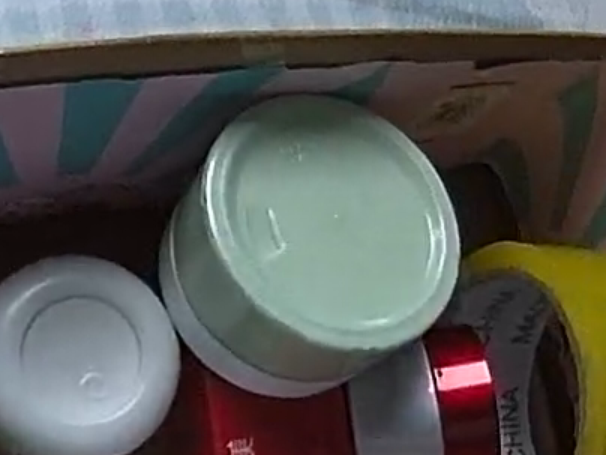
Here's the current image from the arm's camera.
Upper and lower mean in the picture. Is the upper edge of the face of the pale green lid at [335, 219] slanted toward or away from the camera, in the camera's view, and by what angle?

22 deg away

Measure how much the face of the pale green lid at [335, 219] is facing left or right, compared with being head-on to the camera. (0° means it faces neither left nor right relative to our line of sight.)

24 deg right

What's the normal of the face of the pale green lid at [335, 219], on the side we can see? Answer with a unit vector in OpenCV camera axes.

(0.36, -0.34, -0.87)

